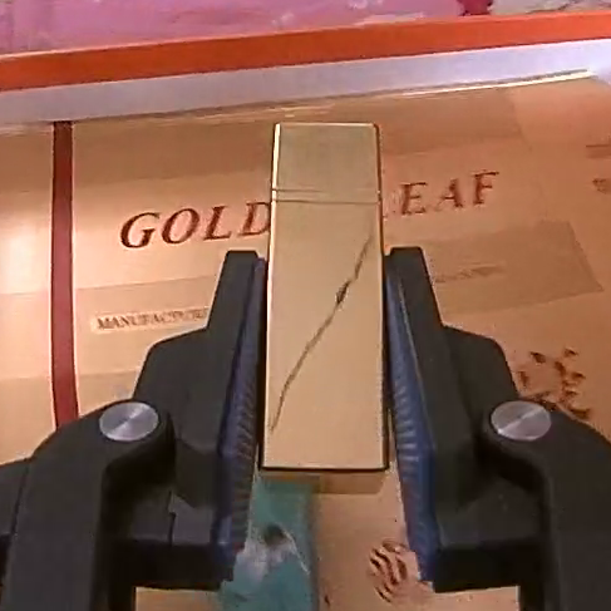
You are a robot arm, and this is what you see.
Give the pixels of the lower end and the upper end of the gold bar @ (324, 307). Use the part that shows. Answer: (325, 491) and (322, 122)
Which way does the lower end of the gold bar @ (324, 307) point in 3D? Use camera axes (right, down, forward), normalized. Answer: (-0.01, 0.90, -0.43)
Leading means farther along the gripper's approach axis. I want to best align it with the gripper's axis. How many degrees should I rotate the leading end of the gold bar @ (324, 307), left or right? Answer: 0°.
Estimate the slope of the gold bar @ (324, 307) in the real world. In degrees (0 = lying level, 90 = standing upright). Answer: 1°.
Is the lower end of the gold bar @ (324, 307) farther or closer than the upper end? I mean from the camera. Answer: Closer.
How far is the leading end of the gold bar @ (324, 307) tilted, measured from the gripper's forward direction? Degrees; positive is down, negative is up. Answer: -32
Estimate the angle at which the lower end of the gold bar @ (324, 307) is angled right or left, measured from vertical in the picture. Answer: Right by 1°.
